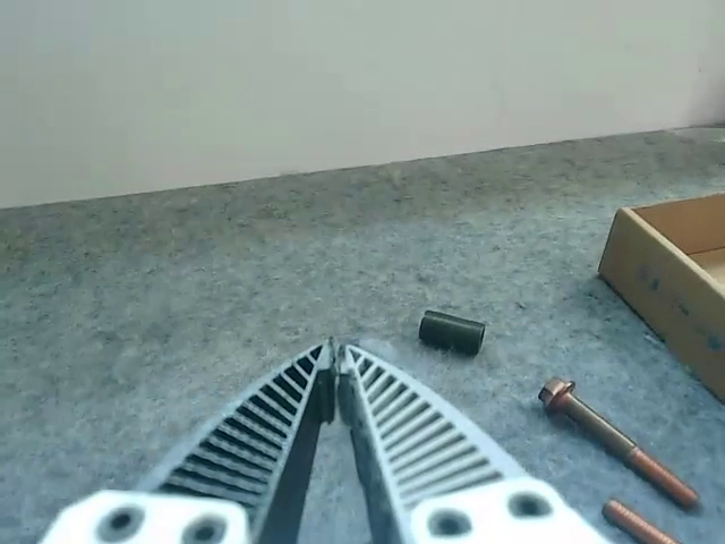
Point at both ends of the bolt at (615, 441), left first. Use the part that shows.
(544, 384) and (695, 505)
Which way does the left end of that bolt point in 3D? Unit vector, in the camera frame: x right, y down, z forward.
[-0.63, -0.53, 0.56]
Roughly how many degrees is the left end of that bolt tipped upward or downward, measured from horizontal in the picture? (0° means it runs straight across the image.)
Up by 38 deg
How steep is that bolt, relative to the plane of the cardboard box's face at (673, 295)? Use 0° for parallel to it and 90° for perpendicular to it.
26 deg
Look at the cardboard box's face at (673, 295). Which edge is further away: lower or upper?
Lower
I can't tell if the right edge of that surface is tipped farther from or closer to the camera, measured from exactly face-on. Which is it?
Closer
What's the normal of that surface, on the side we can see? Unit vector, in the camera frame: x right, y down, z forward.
[-0.97, 0.17, -0.14]
